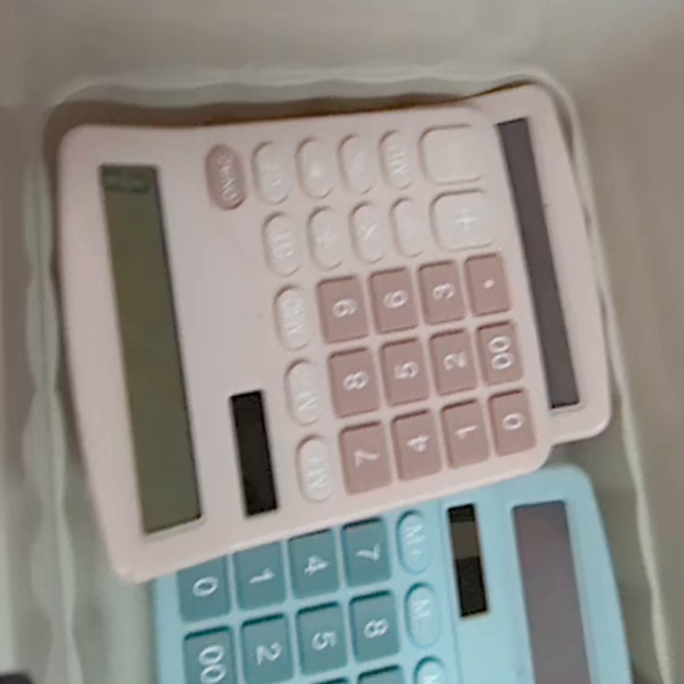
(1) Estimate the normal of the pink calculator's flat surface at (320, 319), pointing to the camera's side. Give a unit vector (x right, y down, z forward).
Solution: x=0.30, y=-0.09, z=-0.95
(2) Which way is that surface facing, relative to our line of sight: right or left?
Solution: right
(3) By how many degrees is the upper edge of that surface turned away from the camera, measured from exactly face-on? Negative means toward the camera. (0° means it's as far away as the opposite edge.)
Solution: 6
